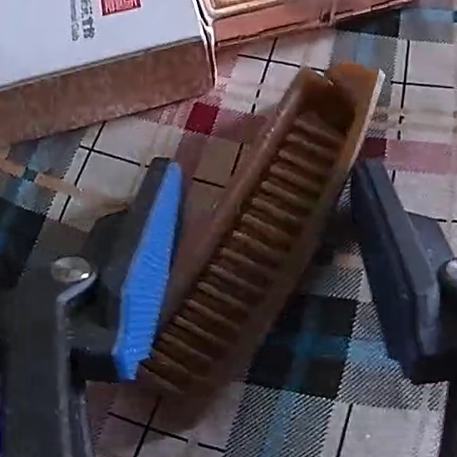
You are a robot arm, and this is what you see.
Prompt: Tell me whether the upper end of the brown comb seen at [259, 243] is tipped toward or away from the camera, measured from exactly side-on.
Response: away

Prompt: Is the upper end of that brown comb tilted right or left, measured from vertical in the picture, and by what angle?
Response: 28° right

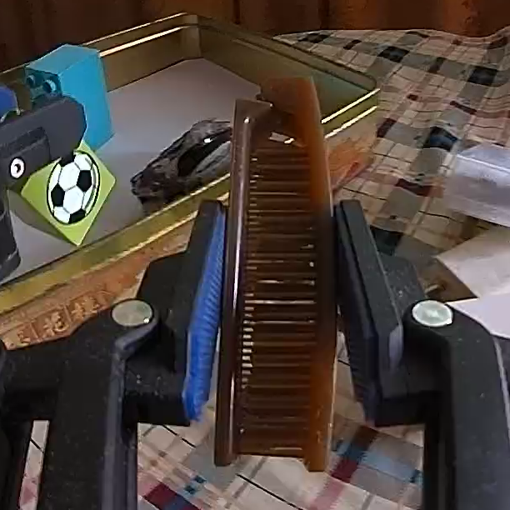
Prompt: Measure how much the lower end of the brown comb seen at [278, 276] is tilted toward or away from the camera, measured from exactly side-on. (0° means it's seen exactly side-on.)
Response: 28° toward

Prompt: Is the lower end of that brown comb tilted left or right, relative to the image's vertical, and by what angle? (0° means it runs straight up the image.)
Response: 0°

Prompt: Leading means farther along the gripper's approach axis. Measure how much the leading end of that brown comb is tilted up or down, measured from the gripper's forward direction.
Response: 30° up

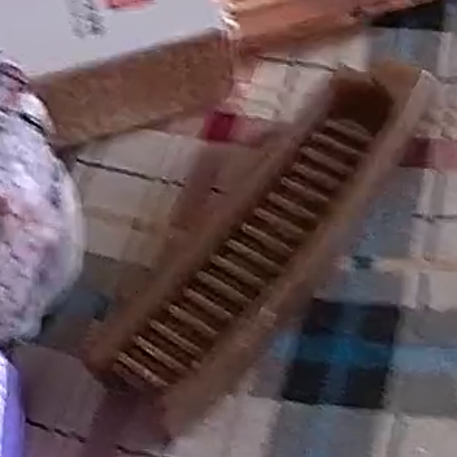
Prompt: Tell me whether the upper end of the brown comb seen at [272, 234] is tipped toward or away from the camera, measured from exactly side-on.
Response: away

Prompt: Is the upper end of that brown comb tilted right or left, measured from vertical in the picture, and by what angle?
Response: 39° right

